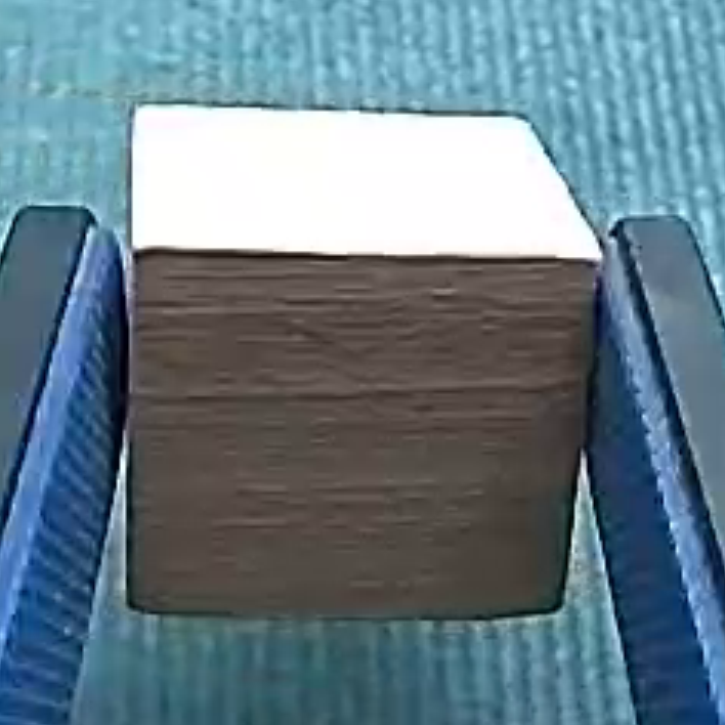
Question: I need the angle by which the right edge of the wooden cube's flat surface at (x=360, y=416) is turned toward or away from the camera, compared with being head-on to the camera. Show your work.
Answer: Normal (right, down, forward): (0.13, 0.47, -0.88)
Result: 9 degrees away from the camera.

